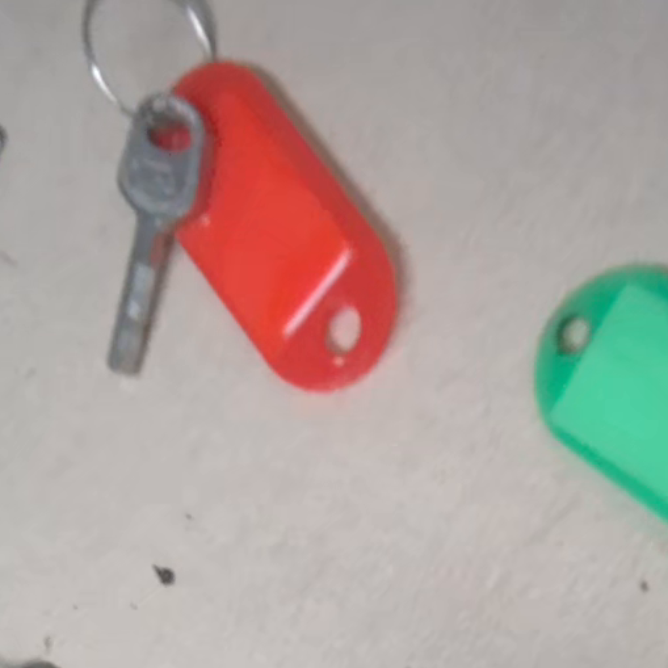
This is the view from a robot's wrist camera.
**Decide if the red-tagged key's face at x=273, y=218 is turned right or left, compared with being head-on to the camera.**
left

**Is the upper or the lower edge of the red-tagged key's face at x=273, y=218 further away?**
upper

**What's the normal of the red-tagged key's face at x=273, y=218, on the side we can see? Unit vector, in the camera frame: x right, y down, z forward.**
x=-0.45, y=-0.32, z=-0.83

